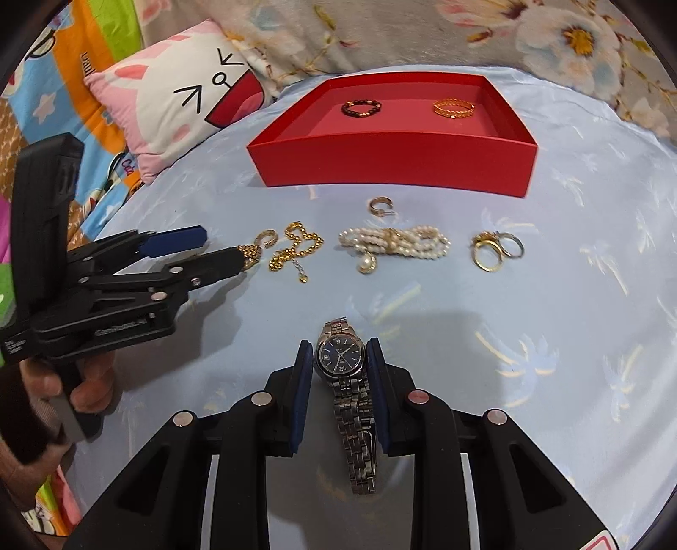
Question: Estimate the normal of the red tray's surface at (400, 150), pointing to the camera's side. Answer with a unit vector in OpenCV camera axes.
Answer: x=-0.28, y=0.82, z=-0.50

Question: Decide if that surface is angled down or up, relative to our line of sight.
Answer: Down

